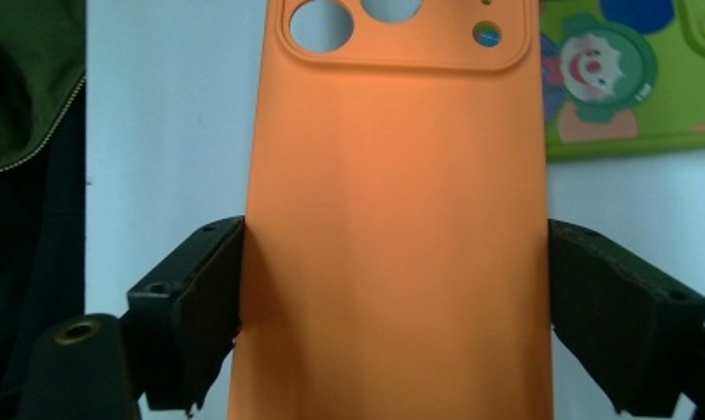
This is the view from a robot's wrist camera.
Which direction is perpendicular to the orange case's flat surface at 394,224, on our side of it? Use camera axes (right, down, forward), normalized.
[-0.02, -0.17, -0.99]

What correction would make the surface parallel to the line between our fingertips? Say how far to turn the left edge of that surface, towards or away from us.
Turn it 1° towards us.

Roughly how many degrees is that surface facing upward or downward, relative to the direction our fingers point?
28° up.

